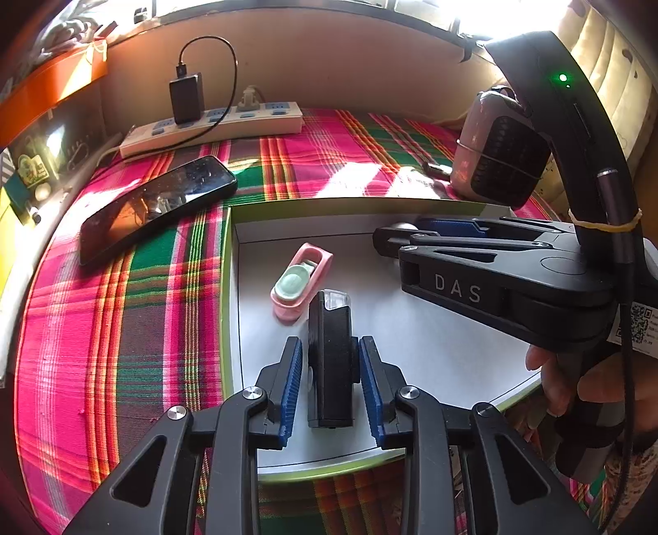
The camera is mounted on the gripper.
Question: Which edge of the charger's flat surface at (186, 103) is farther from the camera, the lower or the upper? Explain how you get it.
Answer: Normal (right, down, forward): x=0.30, y=0.81, z=-0.51
Result: The lower edge

